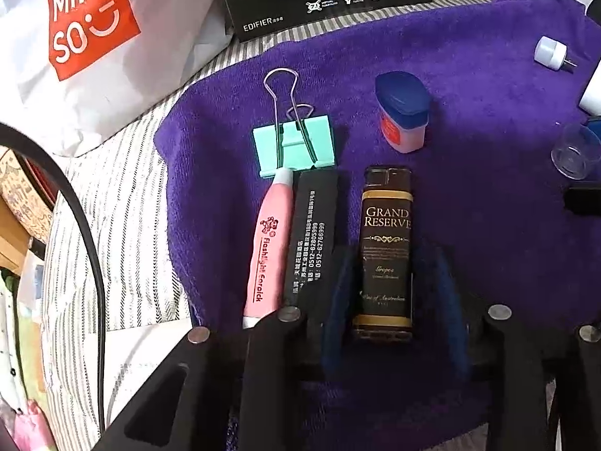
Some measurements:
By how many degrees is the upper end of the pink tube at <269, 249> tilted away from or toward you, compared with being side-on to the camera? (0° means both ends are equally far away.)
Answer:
away by 22 degrees
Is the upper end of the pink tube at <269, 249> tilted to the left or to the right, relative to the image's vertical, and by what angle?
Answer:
right by 8 degrees
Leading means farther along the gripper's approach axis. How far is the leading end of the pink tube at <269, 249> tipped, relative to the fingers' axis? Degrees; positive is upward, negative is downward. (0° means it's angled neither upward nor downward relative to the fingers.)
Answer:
39
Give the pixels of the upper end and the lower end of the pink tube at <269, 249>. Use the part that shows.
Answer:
<284, 167> and <260, 331>
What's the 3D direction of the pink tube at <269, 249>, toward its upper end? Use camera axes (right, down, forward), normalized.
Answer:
[0.12, -0.89, 0.44]
